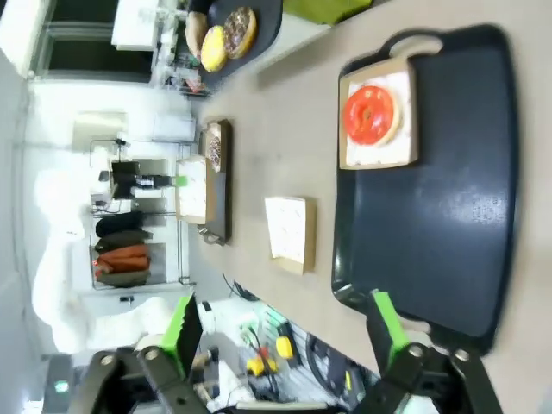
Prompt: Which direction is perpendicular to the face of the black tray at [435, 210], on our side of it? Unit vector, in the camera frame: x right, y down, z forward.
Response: (-0.85, 0.01, -0.52)

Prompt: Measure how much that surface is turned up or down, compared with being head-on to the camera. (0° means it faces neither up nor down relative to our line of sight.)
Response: down by 1 deg

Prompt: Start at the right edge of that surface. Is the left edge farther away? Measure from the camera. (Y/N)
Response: Y

